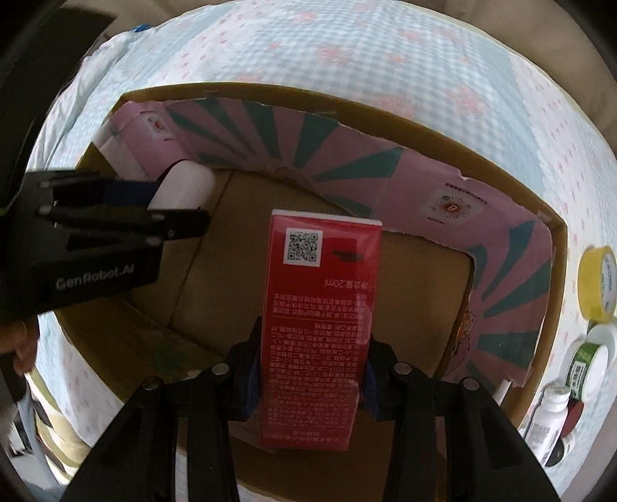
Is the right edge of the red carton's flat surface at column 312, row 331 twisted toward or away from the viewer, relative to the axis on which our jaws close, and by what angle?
1 degree away from the viewer
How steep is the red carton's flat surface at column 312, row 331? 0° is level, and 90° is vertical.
11 degrees
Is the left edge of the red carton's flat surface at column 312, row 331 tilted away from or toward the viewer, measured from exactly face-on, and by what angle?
1 degree toward the viewer
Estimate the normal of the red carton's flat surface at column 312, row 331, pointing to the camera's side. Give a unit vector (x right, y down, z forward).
(0.01, -0.05, -1.00)
